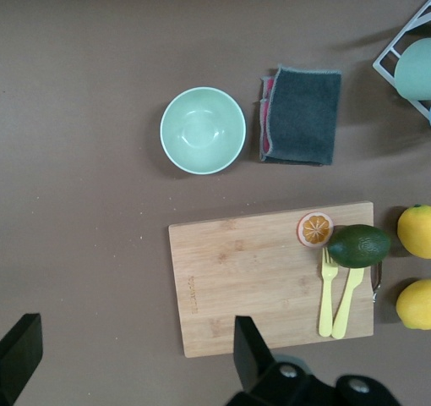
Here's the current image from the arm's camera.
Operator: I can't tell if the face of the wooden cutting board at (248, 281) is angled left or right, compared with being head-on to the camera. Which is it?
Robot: right
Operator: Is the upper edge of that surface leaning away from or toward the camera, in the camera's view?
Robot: toward
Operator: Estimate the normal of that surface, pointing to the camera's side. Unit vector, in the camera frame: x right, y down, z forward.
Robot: x=0.16, y=0.19, z=-0.97
